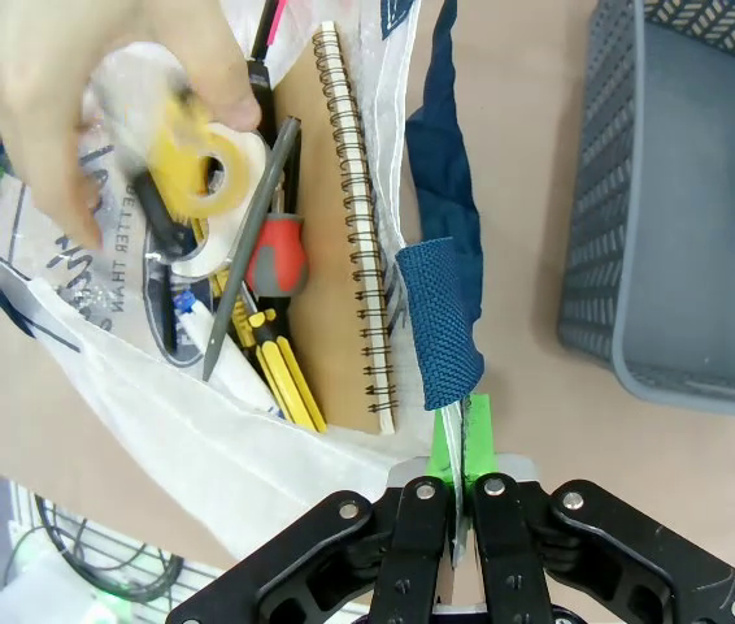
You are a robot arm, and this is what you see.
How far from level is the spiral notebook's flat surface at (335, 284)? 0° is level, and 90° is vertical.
45°.

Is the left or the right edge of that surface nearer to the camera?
The right edge.

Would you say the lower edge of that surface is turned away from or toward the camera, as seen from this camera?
Away from the camera.

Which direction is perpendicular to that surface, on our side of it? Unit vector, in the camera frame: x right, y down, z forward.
[-0.77, 0.14, -0.62]

